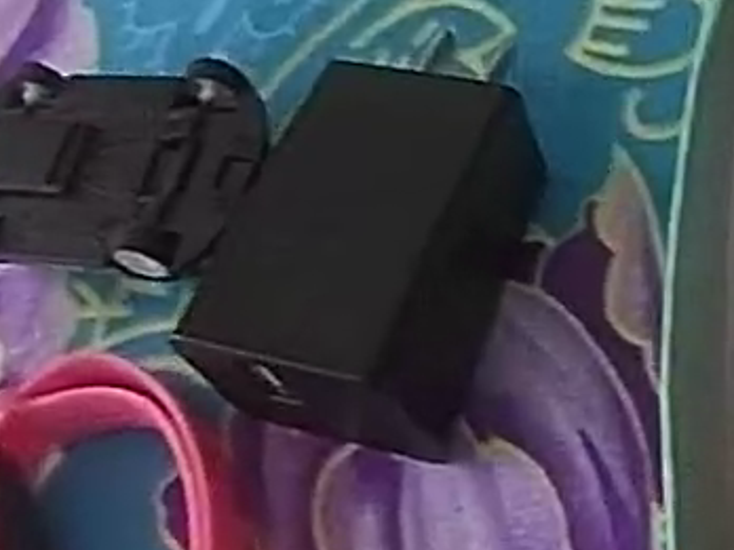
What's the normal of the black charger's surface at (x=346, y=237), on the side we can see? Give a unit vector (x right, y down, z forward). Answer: (-0.35, -0.50, -0.79)
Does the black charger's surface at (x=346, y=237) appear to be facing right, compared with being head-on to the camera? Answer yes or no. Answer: No
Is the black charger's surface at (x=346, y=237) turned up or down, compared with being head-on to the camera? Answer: Up
